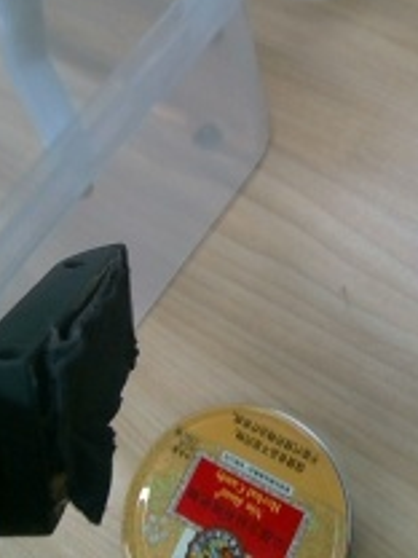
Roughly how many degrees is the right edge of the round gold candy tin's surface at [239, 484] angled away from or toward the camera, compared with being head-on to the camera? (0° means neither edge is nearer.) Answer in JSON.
{"direction": "toward", "degrees": 11}
